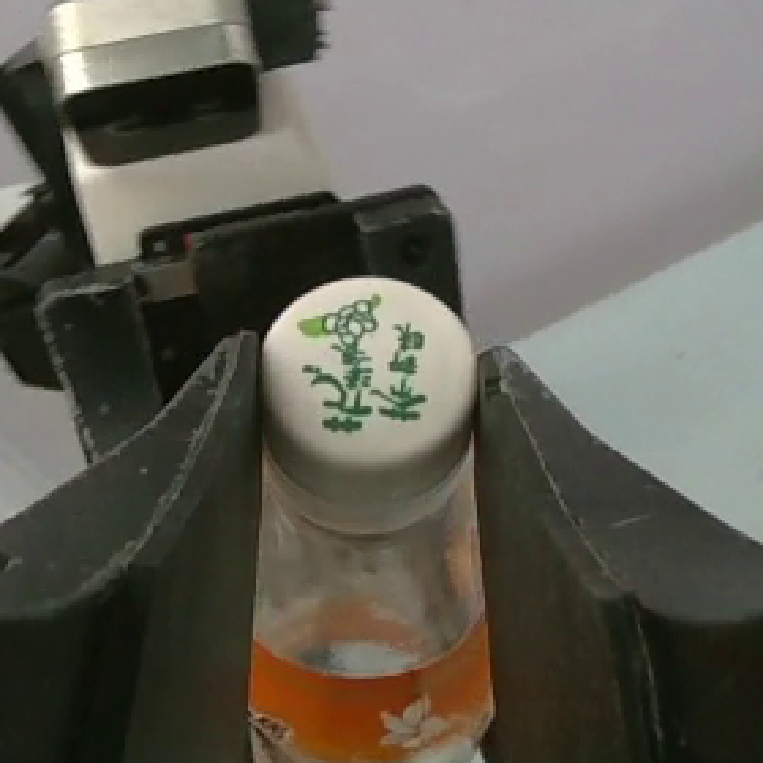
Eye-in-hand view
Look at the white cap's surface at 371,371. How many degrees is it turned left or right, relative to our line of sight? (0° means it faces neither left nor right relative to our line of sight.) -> Right by 2°.
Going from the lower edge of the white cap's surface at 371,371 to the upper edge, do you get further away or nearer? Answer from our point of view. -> Further away.
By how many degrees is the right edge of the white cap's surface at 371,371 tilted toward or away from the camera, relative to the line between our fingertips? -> Away by 3°.
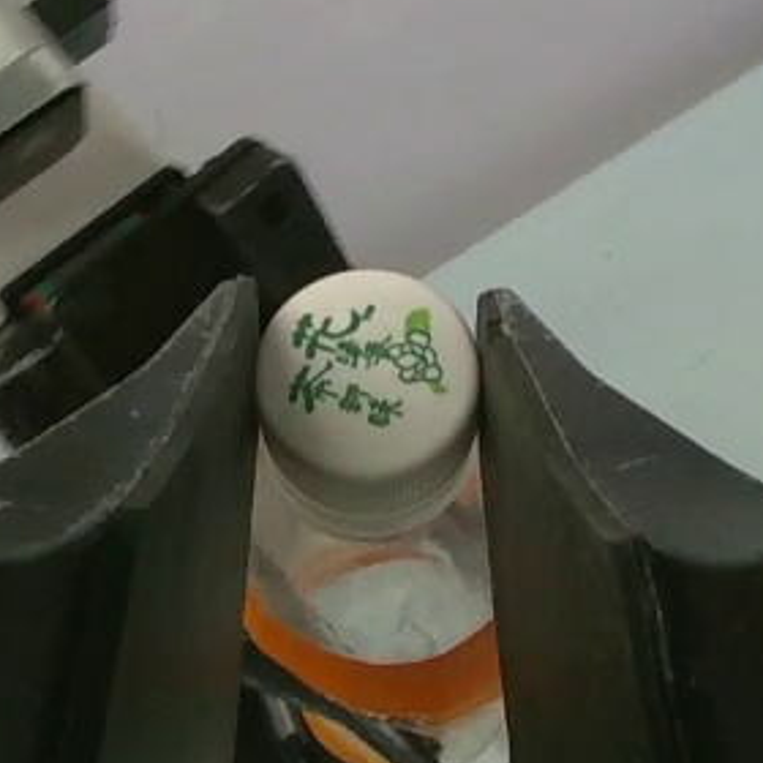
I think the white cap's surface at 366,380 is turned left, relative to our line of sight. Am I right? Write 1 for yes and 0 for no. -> 1
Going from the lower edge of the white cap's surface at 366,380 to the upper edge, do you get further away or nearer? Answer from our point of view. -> Further away.
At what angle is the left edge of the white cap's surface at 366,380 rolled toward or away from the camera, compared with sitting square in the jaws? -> Away by 9°.
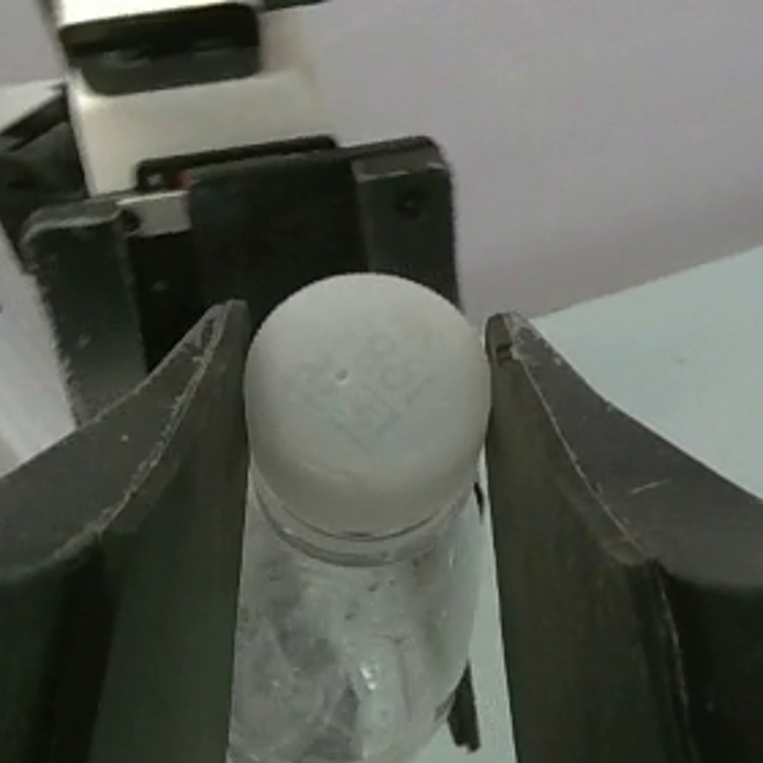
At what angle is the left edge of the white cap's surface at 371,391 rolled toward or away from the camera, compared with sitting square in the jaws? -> Away by 1°.
